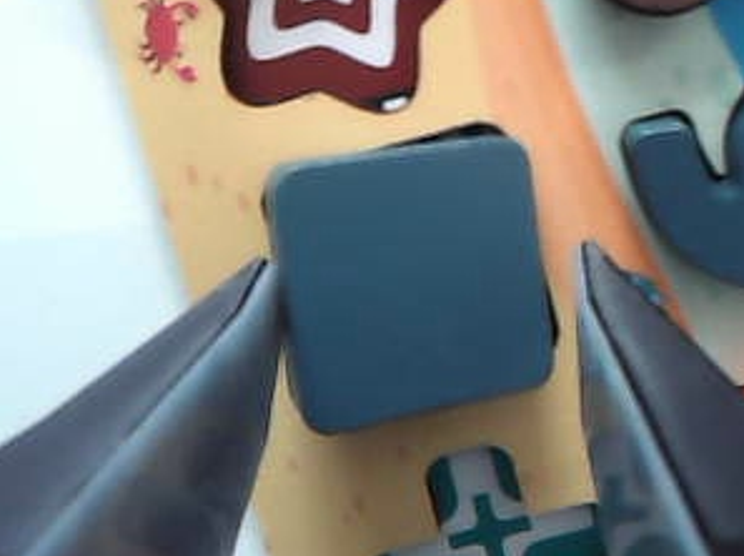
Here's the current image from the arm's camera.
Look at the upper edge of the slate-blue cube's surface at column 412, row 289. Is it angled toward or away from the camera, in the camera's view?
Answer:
Toward the camera.
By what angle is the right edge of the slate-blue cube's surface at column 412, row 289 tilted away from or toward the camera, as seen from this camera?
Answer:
8° away from the camera.
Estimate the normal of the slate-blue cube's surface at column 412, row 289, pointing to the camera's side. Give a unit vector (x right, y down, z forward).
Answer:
(0.10, 0.27, -0.96)
